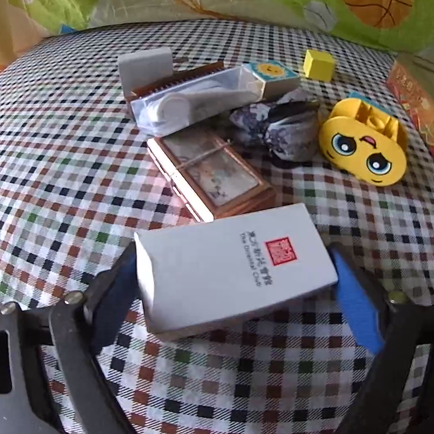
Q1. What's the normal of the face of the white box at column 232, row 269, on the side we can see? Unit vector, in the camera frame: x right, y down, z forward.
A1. (0.10, -0.46, -0.88)

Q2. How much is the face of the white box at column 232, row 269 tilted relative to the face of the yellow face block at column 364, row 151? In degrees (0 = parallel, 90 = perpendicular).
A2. 87 degrees

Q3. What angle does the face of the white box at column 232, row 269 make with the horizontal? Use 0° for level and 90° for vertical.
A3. 5 degrees

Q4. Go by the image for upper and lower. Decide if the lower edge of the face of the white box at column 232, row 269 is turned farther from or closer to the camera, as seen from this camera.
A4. closer

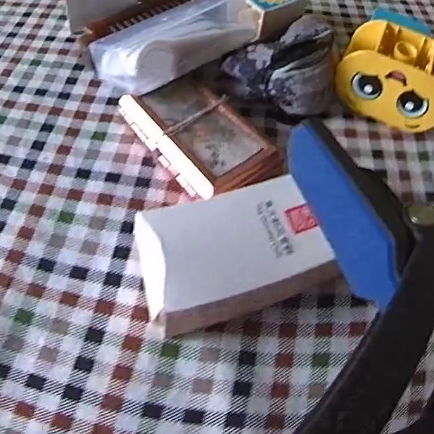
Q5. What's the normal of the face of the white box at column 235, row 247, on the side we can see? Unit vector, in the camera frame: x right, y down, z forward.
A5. (0.10, -0.51, -0.85)

